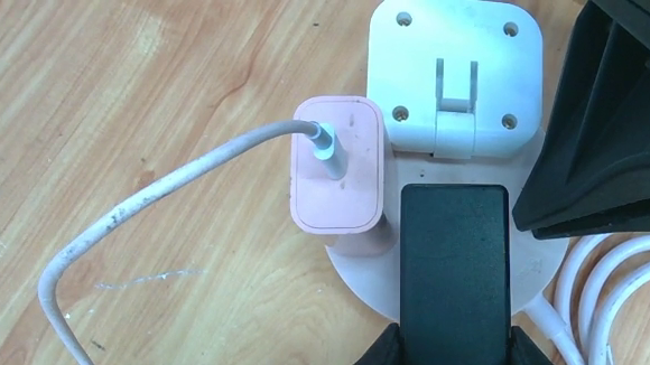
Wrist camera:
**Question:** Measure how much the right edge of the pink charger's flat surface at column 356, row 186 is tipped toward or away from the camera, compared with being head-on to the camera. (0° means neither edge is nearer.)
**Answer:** toward the camera by 5°

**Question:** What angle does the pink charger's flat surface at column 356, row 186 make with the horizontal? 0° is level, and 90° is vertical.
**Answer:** 2°

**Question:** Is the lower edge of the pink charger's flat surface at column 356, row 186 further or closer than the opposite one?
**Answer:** closer

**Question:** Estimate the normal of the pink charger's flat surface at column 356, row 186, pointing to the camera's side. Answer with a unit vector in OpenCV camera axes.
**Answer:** x=-0.14, y=-0.27, z=-0.95

